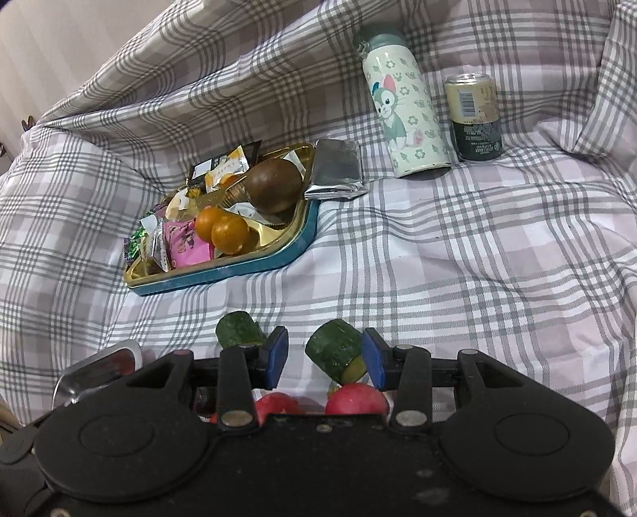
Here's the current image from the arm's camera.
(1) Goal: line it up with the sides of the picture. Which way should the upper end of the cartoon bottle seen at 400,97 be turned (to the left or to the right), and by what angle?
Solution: turn it right by 19 deg
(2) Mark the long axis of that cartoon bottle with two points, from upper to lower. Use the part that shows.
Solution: 371,24 and 423,174
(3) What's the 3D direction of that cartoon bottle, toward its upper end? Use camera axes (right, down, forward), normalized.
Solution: (-0.23, -0.97, -0.07)
